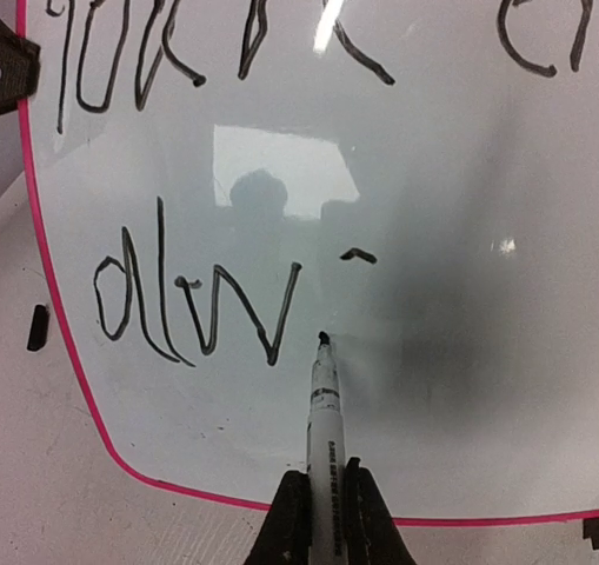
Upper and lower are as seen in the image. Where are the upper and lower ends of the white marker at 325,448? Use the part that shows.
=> 323,332 and 328,564
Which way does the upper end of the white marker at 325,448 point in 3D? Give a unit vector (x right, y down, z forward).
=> x=0.04, y=-0.46, z=0.89
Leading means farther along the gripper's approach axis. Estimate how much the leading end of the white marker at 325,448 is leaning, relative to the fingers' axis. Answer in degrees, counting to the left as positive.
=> 1
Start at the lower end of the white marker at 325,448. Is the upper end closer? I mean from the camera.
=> no
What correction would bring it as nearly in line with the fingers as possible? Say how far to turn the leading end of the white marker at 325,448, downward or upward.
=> turn it downward by 1 deg
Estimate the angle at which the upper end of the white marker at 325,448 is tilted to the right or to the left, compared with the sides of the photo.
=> to the left by 1 deg
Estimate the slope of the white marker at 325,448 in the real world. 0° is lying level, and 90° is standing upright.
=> 31 deg
